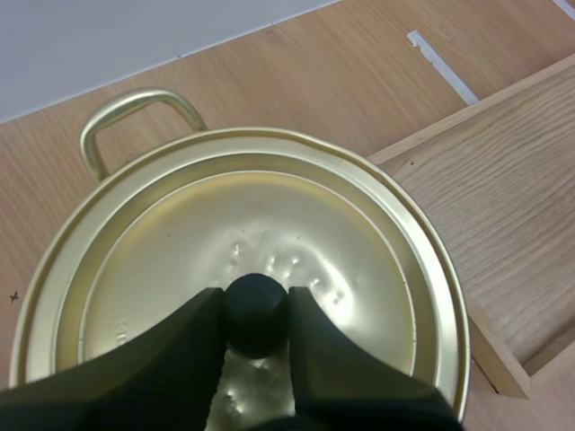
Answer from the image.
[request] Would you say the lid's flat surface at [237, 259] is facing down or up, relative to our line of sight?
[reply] up
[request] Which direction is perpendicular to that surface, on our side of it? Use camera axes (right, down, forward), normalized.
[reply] (0.08, -0.27, -0.96)
